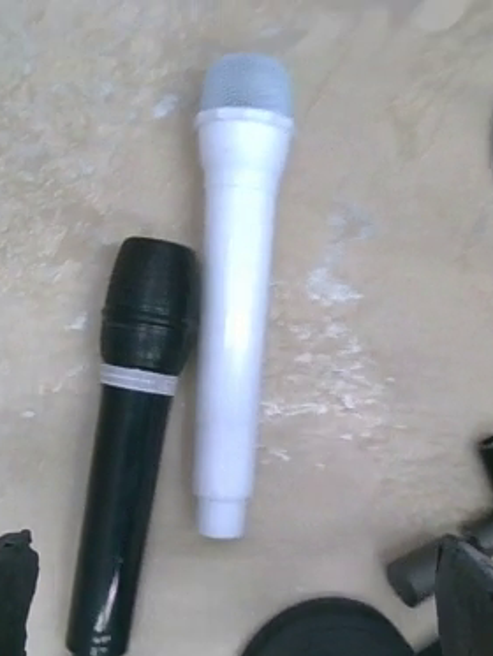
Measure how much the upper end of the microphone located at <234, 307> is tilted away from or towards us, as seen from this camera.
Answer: 3° away
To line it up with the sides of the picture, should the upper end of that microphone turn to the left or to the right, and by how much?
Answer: turn it 3° left
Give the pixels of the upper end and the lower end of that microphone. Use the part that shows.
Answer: <249, 54> and <221, 539>
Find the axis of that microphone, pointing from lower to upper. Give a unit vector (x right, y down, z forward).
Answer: x=0.06, y=-1.00, z=0.02
